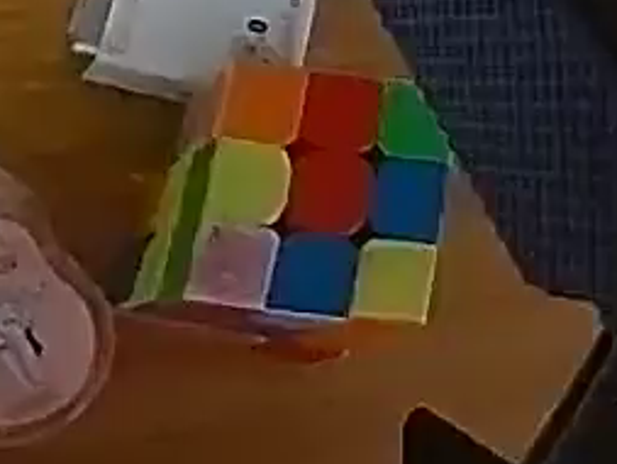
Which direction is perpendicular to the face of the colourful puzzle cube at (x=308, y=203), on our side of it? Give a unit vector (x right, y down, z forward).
(0.36, -0.16, -0.92)
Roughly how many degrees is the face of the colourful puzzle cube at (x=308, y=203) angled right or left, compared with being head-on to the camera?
Right by 21 degrees
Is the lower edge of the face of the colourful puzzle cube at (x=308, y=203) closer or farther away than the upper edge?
Closer
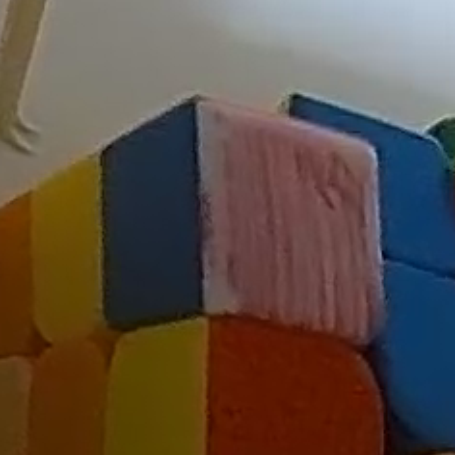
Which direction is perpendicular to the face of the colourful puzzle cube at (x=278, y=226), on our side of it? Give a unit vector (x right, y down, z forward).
(0.48, -0.19, -0.85)
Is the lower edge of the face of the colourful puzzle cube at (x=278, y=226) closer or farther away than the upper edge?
Closer
